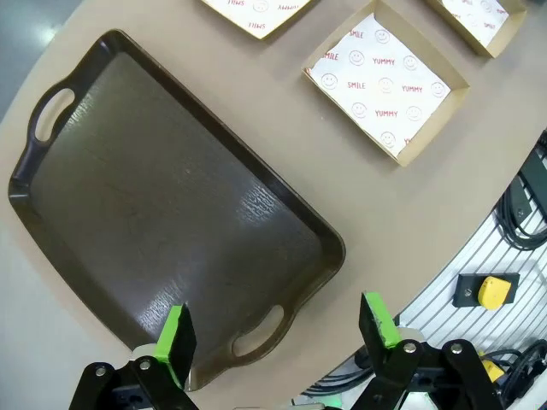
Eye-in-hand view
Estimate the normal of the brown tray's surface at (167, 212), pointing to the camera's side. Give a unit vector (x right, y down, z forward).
(-0.06, 0.11, -0.99)
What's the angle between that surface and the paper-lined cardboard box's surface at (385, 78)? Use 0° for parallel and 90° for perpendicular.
3 deg.
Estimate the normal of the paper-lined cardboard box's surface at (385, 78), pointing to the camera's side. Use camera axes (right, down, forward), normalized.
(-0.02, 0.09, -1.00)
